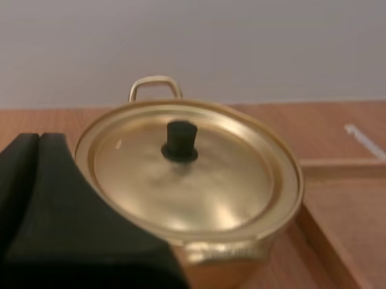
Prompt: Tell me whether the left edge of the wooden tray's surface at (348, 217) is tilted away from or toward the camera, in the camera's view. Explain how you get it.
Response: Normal (right, down, forward): [0.09, -0.81, -0.58]
Result: Toward the camera

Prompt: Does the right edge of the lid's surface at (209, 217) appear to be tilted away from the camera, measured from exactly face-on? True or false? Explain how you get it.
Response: Normal (right, down, forward): [0.08, -0.81, -0.59]
Result: True

